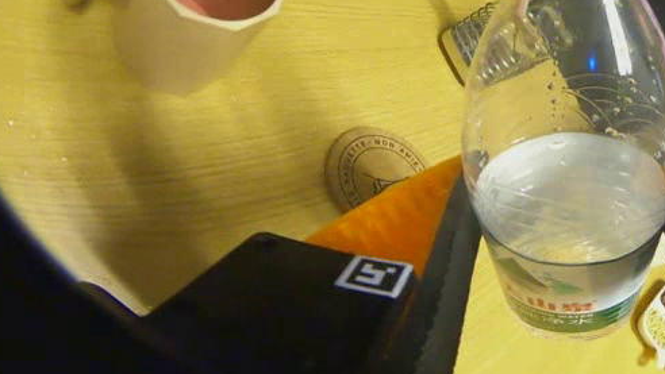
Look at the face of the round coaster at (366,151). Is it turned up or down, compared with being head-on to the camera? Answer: up
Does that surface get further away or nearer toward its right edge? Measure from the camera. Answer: further away
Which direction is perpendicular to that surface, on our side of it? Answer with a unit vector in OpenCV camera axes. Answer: x=0.40, y=-0.29, z=-0.87
